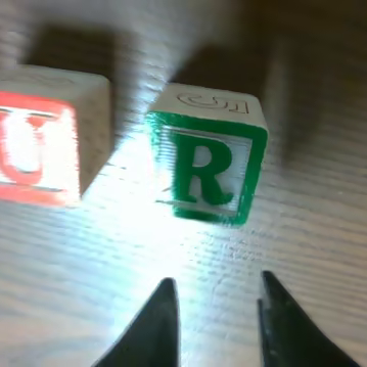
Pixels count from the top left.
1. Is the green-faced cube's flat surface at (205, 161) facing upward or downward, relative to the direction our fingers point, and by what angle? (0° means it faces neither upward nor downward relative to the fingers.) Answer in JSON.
{"direction": "down", "degrees": 2}
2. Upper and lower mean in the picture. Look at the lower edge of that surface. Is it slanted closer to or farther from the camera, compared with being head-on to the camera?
Farther.
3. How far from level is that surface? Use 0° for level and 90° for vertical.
2°.
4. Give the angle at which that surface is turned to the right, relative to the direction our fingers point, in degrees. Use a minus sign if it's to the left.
-2
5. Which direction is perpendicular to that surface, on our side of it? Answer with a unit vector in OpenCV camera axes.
x=-0.12, y=0.44, z=-0.89
